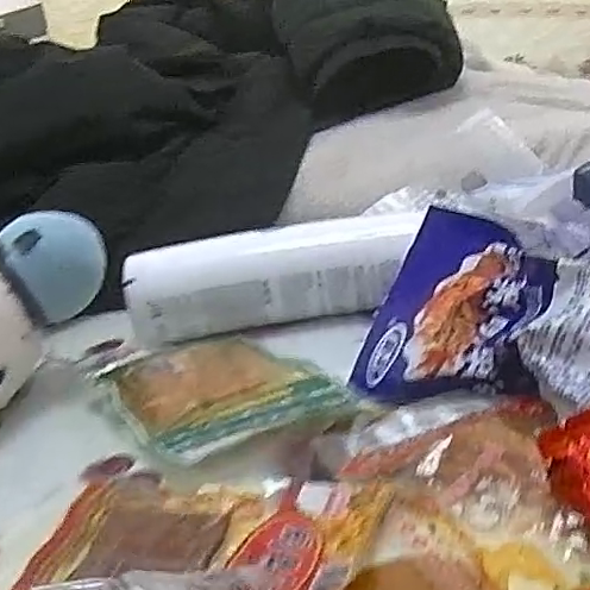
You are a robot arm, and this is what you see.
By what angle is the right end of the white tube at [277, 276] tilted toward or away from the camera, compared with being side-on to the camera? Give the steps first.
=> Ends: right [430, 254]; left [125, 307]
Axis, left to right (right, down, forward): x=0.99, y=-0.17, z=-0.03
Result: Toward by 3 degrees.
